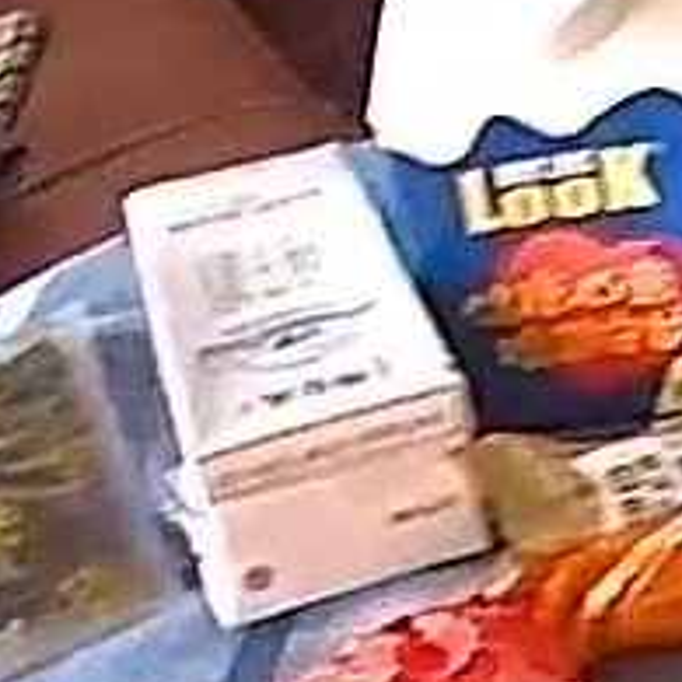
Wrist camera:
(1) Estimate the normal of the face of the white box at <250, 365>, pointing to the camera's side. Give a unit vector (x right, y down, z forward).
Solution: [-0.16, -0.88, -0.45]
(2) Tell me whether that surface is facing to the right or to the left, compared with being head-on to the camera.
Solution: left
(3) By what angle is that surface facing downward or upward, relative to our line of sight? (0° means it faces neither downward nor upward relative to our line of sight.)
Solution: 63° up
